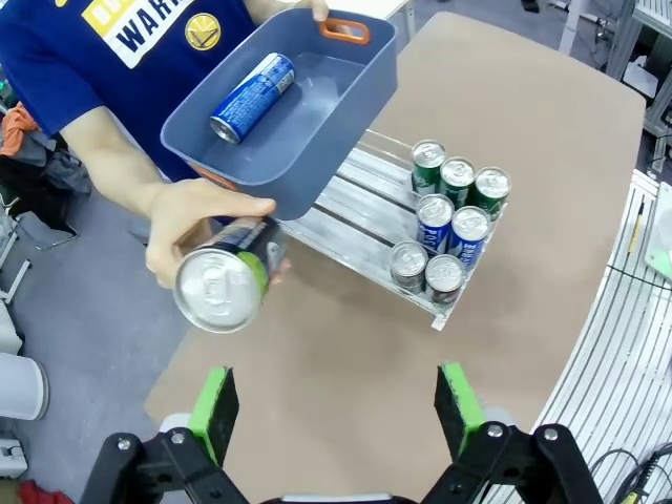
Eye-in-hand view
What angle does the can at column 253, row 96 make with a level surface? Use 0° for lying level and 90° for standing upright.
3°
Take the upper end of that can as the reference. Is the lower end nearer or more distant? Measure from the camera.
Nearer
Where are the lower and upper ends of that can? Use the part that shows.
column 218, row 136 and column 288, row 59
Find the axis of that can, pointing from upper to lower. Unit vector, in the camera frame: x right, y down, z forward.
(-0.53, 0.81, -0.24)
